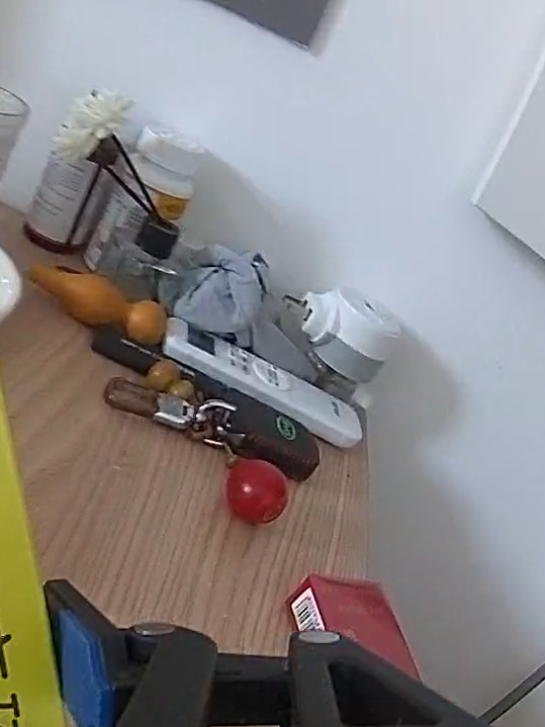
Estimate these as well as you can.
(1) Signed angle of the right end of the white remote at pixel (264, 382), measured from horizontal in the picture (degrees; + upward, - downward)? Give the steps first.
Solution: Ends: right (362, 435); left (164, 331)
Result: -28
